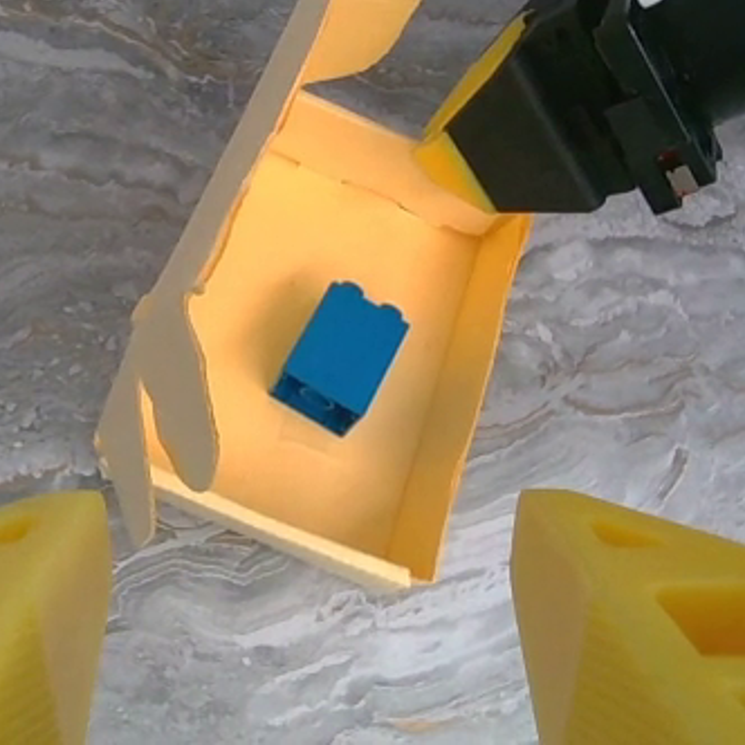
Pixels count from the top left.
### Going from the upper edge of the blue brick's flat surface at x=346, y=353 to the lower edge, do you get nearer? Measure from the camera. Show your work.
Normal (right, down, forward): x=0.21, y=-0.26, z=-0.94
Result: Yes

